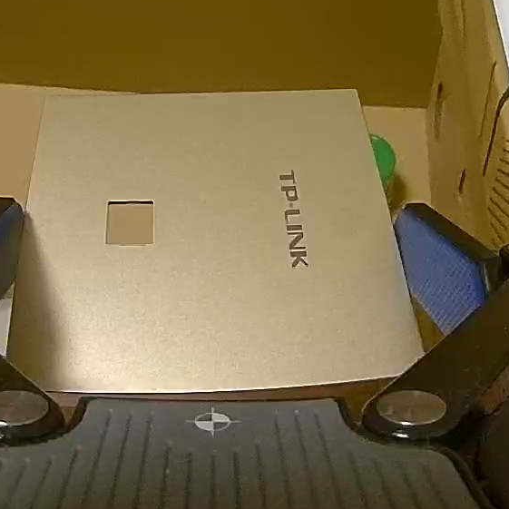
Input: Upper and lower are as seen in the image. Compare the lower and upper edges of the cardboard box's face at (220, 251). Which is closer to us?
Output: Lower.
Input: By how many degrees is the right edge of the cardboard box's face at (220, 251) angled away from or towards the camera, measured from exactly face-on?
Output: 0 degrees.
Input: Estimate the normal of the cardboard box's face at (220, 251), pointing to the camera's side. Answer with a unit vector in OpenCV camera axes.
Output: (0.04, -0.48, -0.88)
